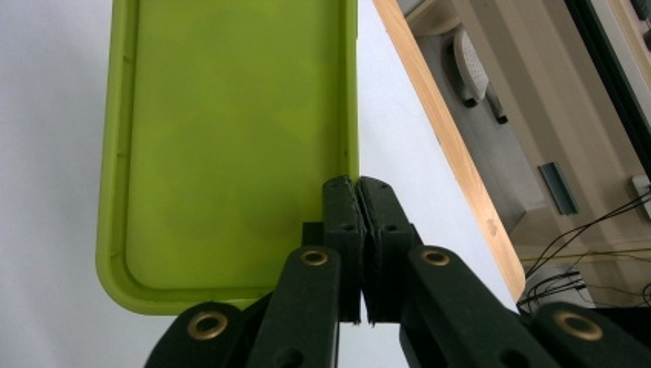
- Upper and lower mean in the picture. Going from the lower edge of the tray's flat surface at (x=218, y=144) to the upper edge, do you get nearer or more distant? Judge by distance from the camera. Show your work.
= Normal (right, down, forward): x=0.11, y=-0.08, z=-0.99
Result: More distant
